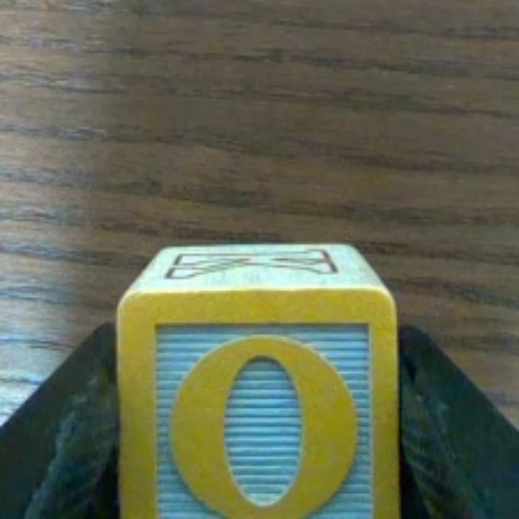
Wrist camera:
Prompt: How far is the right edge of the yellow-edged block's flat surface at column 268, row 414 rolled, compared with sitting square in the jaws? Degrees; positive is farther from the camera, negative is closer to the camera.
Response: -3

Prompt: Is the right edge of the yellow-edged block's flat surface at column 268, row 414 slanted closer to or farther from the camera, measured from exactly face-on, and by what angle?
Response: 1 deg closer to the camera

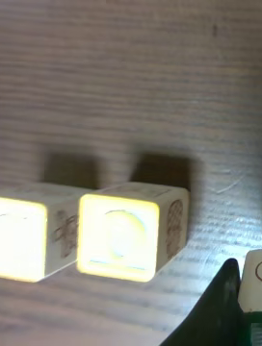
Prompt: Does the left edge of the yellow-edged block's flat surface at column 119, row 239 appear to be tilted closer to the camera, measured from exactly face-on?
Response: no

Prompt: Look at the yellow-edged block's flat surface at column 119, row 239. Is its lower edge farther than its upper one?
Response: yes

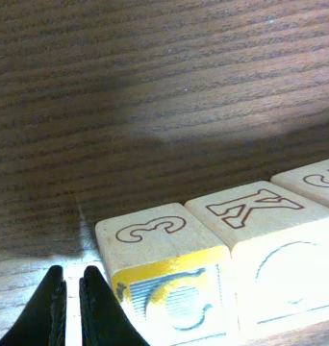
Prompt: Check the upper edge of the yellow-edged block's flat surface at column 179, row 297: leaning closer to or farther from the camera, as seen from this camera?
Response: closer to the camera

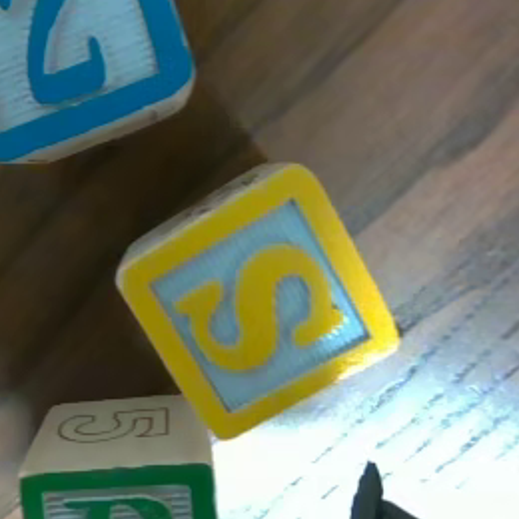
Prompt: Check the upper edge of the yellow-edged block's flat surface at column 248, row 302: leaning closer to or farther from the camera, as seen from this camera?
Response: closer to the camera

